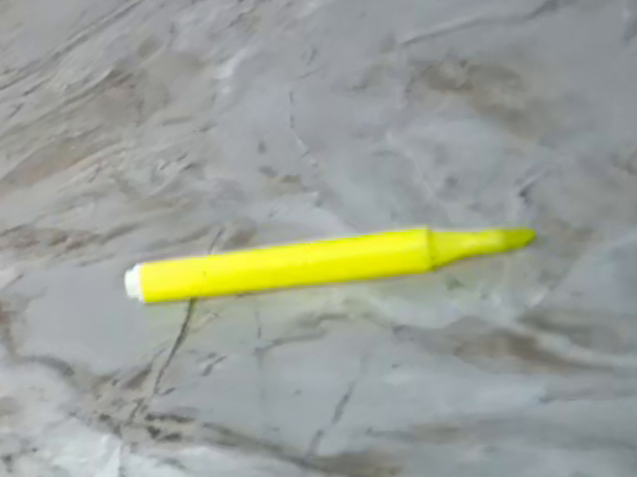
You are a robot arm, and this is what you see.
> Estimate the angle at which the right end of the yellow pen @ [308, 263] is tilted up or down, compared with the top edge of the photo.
7° up
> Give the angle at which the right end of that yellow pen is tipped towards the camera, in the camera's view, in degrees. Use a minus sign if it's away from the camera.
5
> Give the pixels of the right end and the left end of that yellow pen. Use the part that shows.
[534, 236] and [125, 285]
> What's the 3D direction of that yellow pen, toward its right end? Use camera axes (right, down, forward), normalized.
[0.99, -0.12, -0.08]
